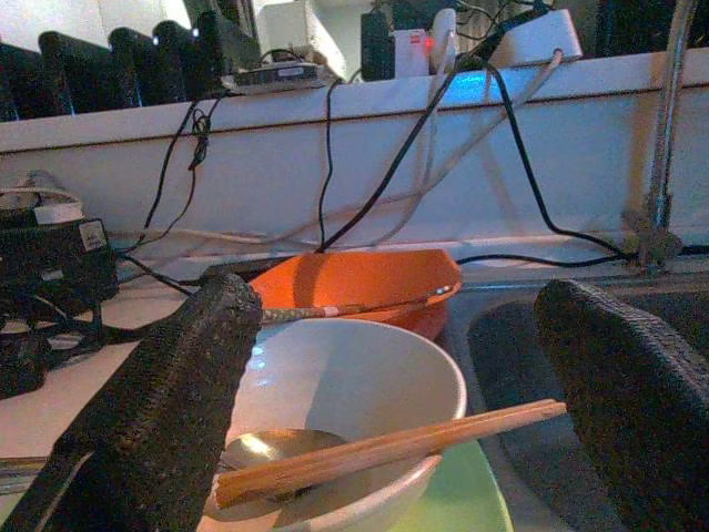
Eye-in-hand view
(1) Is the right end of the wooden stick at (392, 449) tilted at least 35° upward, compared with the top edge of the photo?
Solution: No
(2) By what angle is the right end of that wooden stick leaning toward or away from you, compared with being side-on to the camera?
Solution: 11° away
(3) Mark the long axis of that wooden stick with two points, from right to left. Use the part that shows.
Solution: (564, 404) and (215, 493)
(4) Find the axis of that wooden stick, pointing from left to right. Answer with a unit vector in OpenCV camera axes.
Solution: (0.97, -0.17, 0.17)
